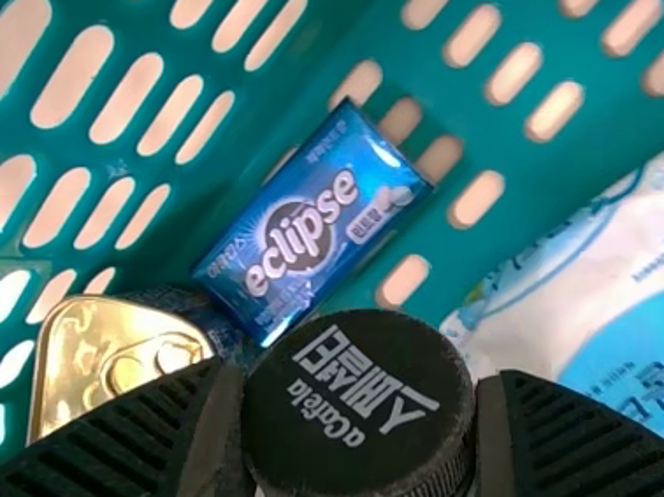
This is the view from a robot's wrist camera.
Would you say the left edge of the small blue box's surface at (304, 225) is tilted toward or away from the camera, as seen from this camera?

away from the camera

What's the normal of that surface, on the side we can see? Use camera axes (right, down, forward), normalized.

[-0.23, 0.11, -0.97]

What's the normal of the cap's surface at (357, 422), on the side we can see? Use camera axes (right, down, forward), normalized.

[-0.23, -0.70, -0.67]

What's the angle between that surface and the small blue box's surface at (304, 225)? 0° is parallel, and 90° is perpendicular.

51°

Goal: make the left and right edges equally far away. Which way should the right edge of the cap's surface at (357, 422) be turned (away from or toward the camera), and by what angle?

turn it away from the camera by 14°

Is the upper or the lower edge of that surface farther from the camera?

the upper edge

